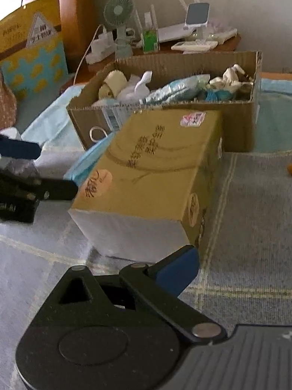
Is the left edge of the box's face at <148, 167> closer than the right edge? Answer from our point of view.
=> No.
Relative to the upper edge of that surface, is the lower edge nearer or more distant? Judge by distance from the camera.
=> Nearer.
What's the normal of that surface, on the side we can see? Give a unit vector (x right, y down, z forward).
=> [-0.28, -0.66, -0.69]
